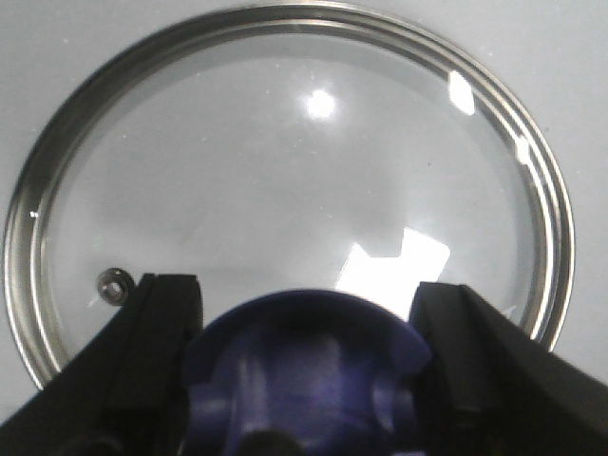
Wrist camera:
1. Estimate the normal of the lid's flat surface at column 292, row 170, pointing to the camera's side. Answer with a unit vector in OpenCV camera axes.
(0.05, 0.35, -0.94)
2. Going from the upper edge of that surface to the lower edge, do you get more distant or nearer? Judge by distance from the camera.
More distant.
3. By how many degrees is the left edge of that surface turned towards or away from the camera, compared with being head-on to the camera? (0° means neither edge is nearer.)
Towards by 1 degree.
